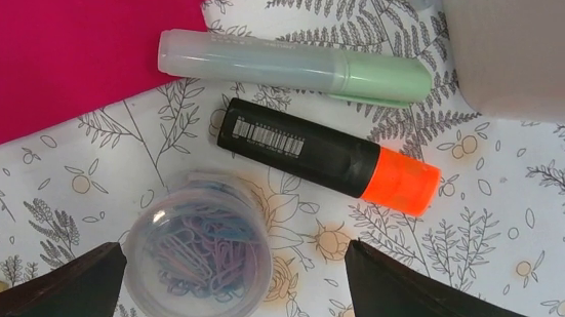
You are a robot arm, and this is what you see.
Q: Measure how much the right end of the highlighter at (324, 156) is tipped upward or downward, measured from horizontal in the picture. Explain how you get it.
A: Ends: right (433, 196); left (223, 119)
Result: 20° down
